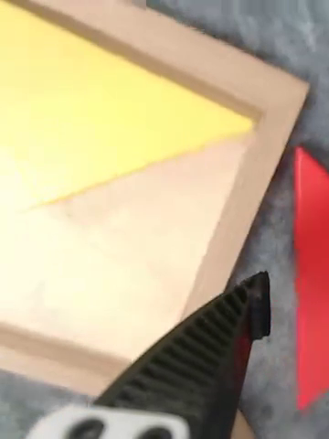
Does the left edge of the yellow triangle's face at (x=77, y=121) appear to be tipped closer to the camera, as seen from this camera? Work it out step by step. Normal (right, down, forward): x=-0.23, y=0.25, z=-0.94
Result: nope
